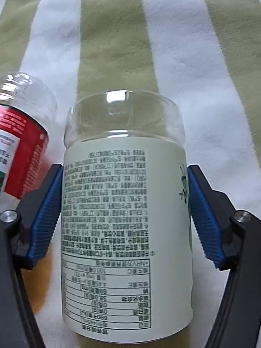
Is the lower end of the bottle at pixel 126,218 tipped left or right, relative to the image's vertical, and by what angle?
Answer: 0°
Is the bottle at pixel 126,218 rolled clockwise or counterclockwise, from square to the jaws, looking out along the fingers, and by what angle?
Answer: 1° clockwise
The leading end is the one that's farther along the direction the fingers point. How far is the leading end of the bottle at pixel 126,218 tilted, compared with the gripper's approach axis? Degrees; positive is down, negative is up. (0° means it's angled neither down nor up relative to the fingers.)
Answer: -48
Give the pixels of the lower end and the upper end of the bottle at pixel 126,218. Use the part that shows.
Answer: 125,343 and 126,90
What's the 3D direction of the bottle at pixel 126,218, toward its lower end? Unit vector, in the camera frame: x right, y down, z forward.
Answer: (0.00, 0.98, -0.21)
